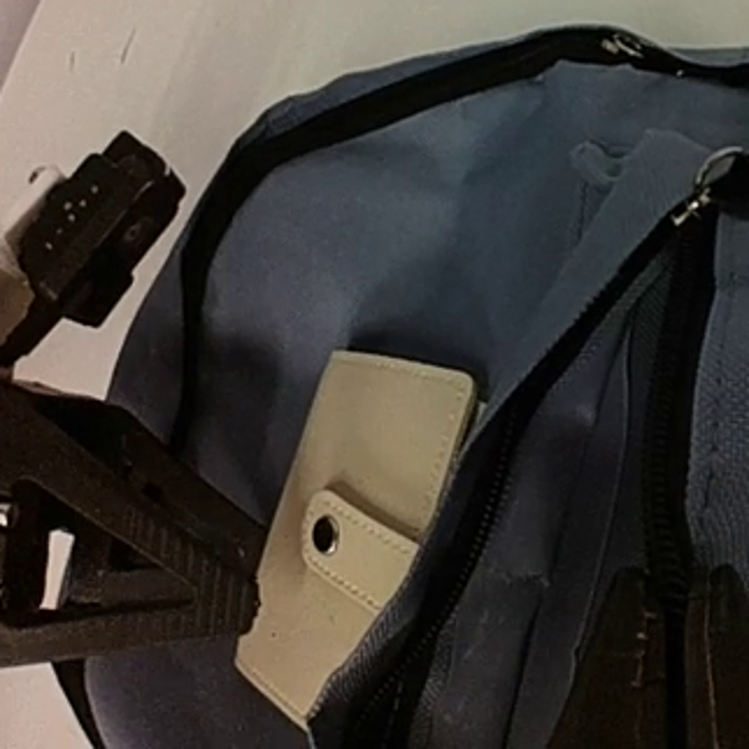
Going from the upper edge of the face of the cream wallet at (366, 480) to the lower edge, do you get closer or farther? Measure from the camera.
Closer
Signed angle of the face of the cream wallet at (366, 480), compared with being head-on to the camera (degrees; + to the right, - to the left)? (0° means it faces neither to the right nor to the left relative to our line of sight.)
-45
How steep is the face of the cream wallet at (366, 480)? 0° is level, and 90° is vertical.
16 degrees
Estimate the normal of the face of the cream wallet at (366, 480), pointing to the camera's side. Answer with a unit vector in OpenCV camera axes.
x=-0.68, y=-0.31, z=-0.66
